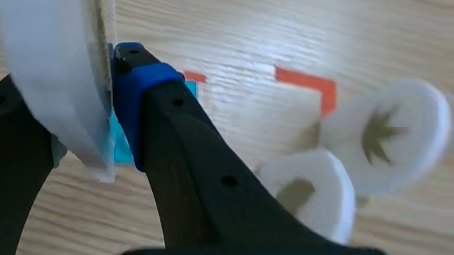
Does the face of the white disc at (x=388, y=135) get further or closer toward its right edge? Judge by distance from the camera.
Closer
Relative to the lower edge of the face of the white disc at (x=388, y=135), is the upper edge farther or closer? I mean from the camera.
Farther
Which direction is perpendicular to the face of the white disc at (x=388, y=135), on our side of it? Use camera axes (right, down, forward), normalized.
[-0.89, -0.29, -0.36]
